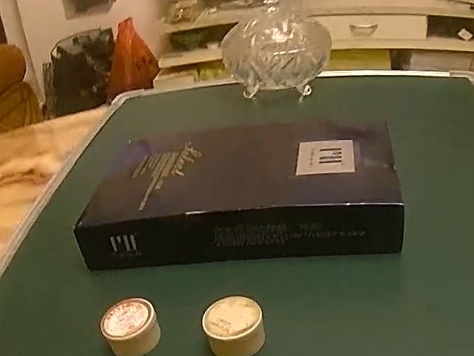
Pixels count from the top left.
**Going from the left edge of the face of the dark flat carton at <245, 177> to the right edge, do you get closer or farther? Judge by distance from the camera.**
closer

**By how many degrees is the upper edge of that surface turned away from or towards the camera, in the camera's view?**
away by 61°

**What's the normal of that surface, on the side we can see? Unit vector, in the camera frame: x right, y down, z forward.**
x=-0.15, y=-0.86, z=-0.48

